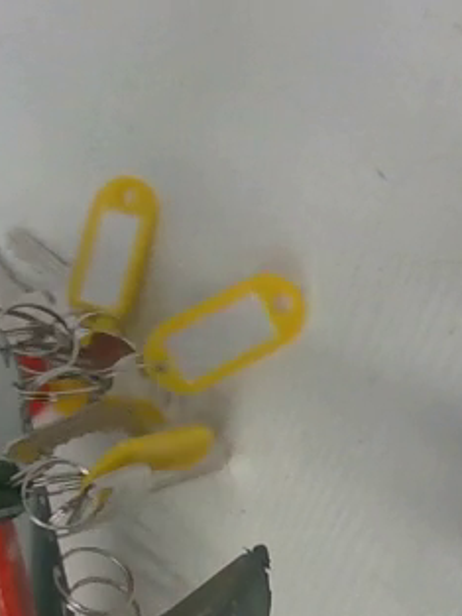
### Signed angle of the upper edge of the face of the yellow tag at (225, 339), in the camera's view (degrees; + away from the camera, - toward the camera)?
5

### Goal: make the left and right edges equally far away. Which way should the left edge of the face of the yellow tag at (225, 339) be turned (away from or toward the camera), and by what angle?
Turn it toward the camera by 29 degrees.

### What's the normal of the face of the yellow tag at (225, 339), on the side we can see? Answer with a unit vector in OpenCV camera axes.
[-0.47, -0.11, -0.88]

